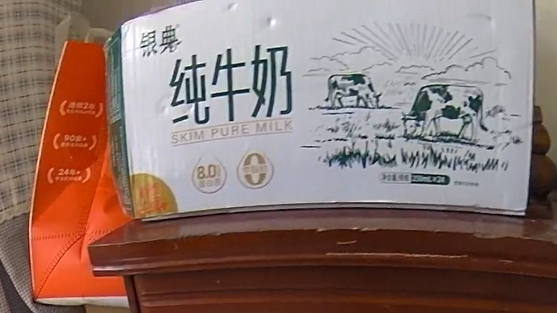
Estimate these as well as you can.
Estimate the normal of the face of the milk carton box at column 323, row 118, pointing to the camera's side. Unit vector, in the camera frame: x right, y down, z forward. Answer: [-0.22, 0.03, -0.98]
